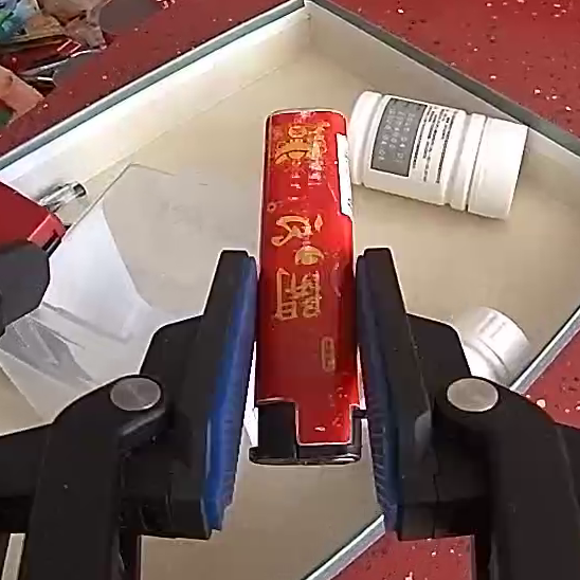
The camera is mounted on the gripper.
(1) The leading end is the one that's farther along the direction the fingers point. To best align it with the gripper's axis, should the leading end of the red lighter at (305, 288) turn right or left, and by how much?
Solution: turn it right by 1°
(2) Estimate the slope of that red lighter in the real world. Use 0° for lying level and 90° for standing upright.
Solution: 6°
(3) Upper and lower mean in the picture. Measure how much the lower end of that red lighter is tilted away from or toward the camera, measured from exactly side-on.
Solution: toward the camera by 28°
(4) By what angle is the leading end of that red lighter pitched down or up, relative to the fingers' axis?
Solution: up by 33°
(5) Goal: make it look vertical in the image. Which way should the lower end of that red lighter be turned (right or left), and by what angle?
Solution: turn it left by 1°
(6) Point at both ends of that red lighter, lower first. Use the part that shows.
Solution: (309, 464) and (302, 111)
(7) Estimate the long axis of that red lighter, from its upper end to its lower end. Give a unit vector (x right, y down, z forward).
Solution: (0.01, 0.90, -0.43)
